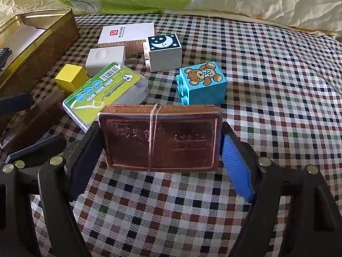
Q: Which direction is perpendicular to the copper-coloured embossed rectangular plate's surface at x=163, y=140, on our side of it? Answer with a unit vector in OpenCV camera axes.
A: x=-0.05, y=0.38, z=-0.92
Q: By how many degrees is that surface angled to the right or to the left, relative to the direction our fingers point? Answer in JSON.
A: {"direction": "left", "degrees": 6}
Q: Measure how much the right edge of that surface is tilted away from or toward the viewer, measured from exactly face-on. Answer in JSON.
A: {"direction": "toward", "degrees": 5}
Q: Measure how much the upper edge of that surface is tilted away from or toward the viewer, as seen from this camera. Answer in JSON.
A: {"direction": "toward", "degrees": 26}
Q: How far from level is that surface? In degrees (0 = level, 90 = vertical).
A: 51 degrees.
